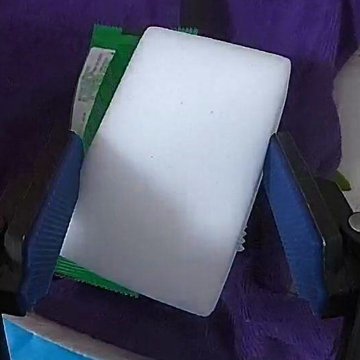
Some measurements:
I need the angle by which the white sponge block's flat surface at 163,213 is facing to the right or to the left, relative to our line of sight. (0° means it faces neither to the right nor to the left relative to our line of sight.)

to the left by 12 degrees

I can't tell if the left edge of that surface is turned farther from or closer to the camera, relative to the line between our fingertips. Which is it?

farther from the camera

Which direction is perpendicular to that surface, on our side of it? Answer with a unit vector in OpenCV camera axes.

[-0.17, -0.03, -0.99]

